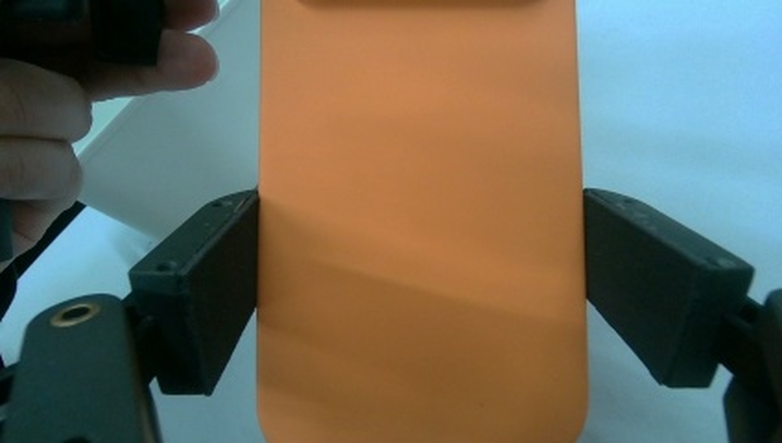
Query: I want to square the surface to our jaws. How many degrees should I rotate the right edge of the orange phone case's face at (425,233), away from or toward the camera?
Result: turn it away from the camera by 3 deg
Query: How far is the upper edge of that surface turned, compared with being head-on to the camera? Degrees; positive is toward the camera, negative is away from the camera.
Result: 0
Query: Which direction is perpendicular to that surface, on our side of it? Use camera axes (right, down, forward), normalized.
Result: x=-0.05, y=-0.03, z=-1.00
